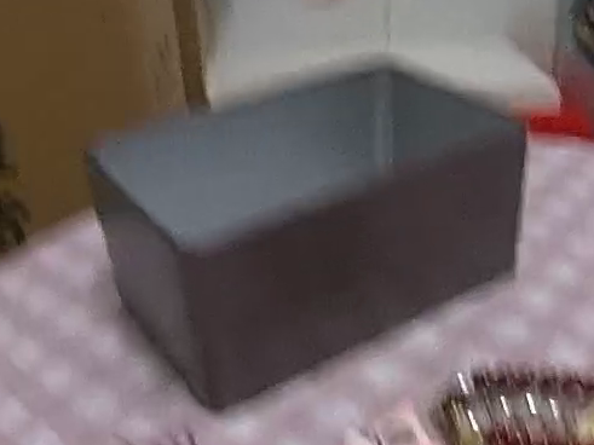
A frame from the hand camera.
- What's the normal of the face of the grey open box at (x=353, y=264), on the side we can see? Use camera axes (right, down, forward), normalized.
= (0.54, 0.39, -0.75)
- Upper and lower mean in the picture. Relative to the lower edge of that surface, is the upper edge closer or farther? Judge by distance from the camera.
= Closer
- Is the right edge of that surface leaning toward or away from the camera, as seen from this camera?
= Away
